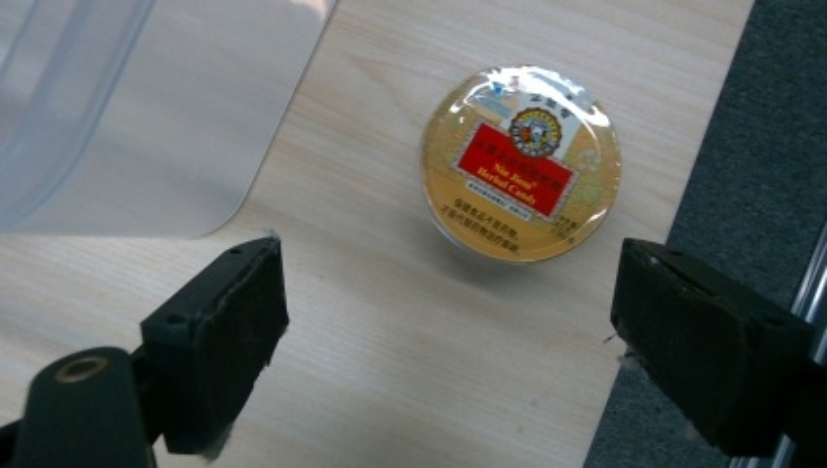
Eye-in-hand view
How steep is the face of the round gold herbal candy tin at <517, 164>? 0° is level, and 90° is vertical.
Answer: 0 deg
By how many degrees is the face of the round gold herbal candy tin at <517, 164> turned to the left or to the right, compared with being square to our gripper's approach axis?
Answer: 1 deg left
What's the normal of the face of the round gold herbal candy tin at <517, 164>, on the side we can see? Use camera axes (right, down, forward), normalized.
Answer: [-0.01, -0.06, -1.00]
